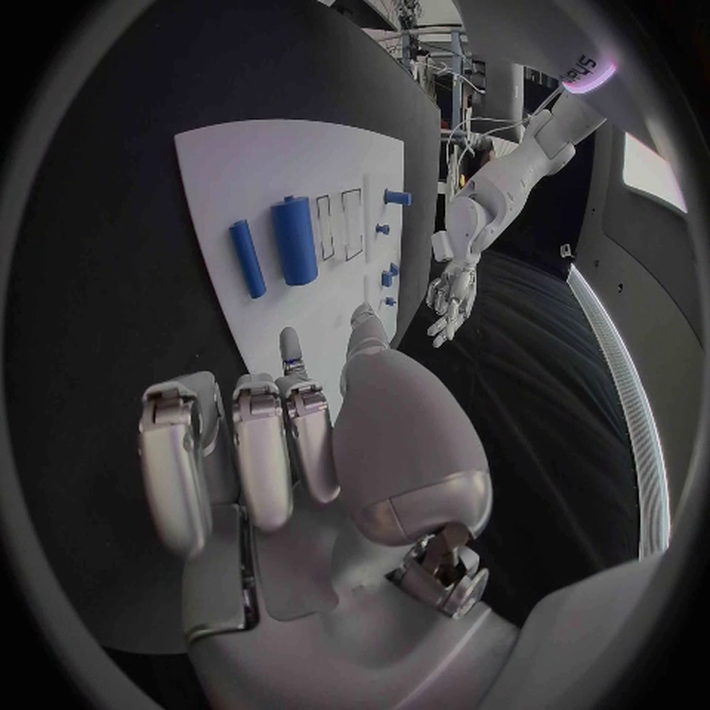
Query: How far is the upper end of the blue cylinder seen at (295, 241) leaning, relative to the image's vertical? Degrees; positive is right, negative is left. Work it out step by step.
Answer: Ends: upper (288, 196); lower (302, 285)
Result: -9
